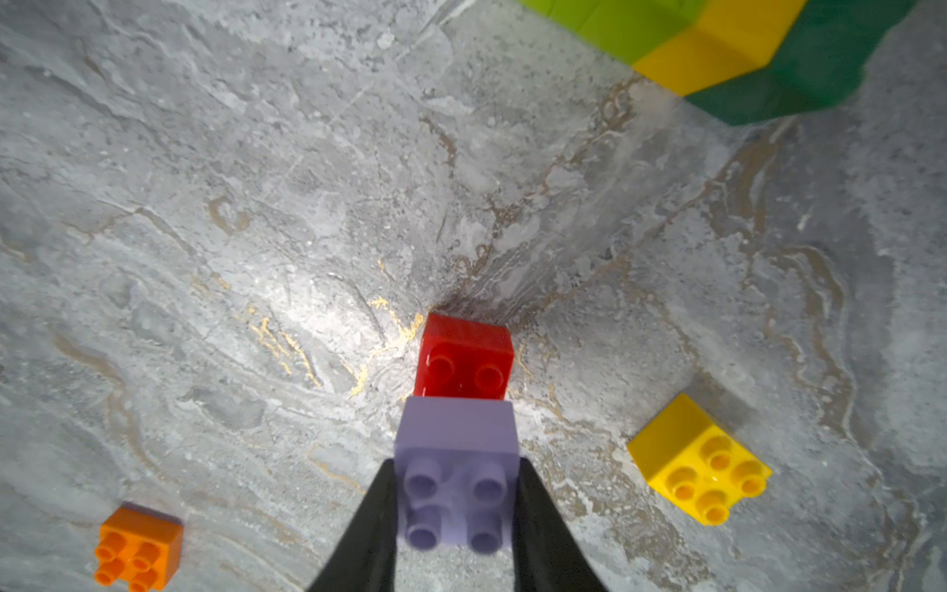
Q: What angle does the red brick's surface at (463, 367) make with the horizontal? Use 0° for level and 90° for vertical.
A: 6 degrees
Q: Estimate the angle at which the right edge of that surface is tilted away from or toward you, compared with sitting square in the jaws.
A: 3 degrees away from me
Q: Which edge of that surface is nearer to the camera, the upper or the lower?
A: The upper edge
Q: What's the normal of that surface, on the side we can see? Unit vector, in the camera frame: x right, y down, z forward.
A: (0.08, 0.23, -0.97)
